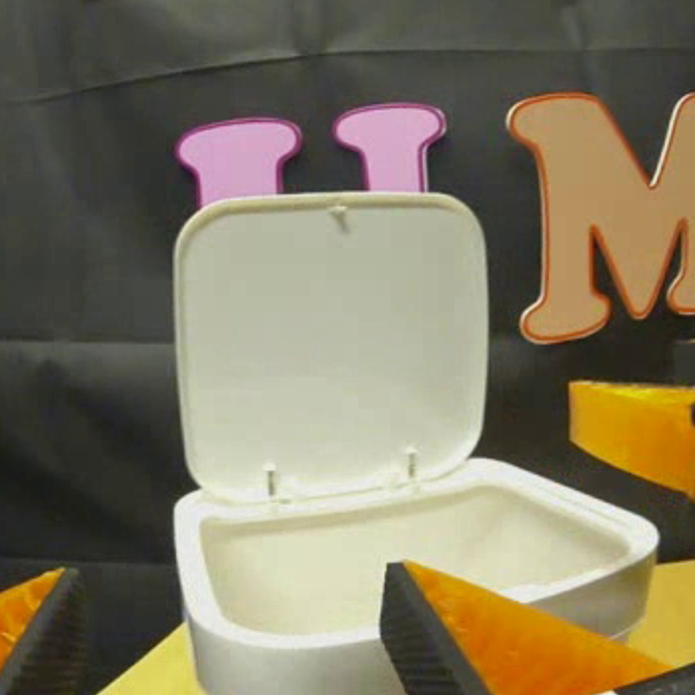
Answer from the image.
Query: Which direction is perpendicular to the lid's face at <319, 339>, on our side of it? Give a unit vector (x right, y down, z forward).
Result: [0.34, 0.21, -0.92]
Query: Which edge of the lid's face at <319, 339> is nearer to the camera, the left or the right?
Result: left
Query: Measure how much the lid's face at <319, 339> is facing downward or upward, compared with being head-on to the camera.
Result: 12 degrees down
